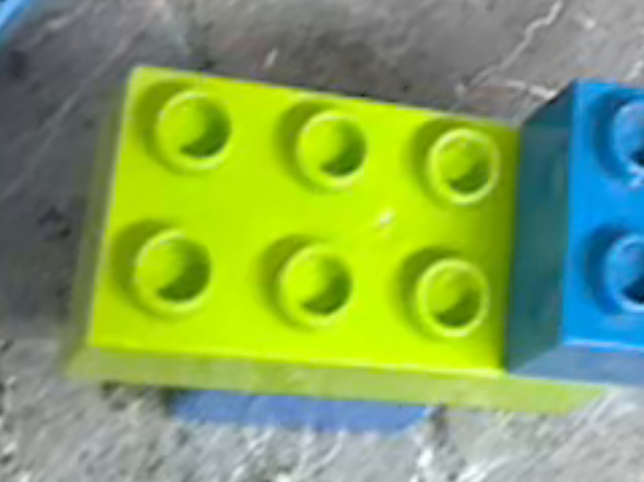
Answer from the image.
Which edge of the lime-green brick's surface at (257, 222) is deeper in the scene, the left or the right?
The right edge
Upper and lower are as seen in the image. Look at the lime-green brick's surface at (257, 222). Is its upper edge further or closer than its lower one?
Further
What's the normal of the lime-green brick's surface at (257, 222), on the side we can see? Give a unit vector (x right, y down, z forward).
(0.22, -0.20, -0.95)
